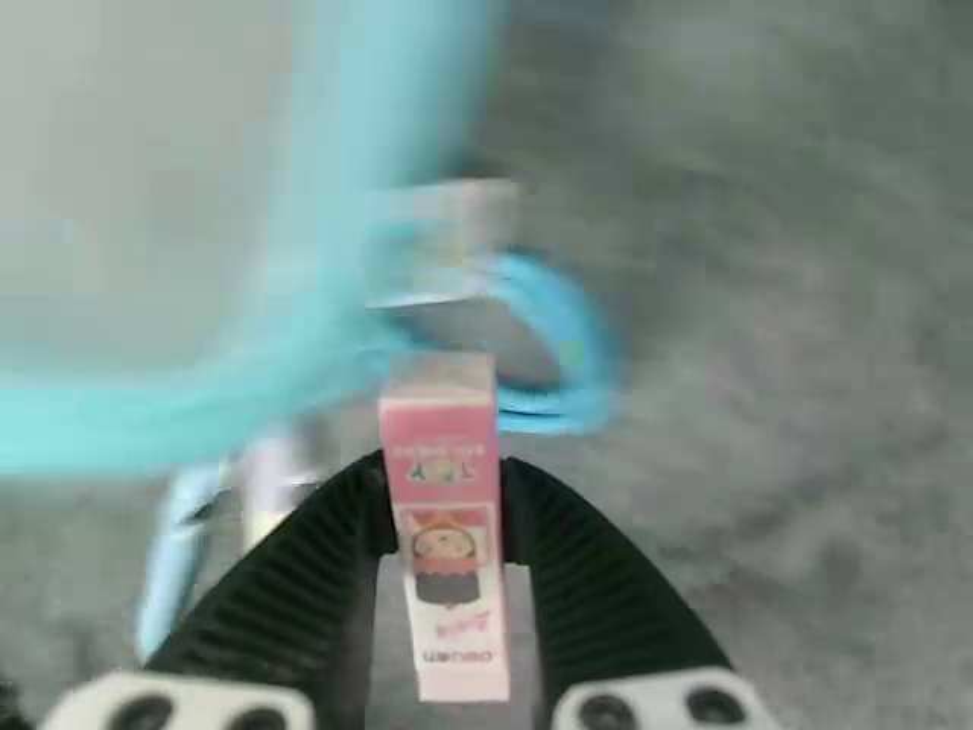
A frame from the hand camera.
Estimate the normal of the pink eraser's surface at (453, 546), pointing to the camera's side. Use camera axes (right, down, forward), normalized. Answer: [0.00, 0.47, -0.89]
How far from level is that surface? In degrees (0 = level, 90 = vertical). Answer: 3 deg
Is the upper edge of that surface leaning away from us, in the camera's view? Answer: nope
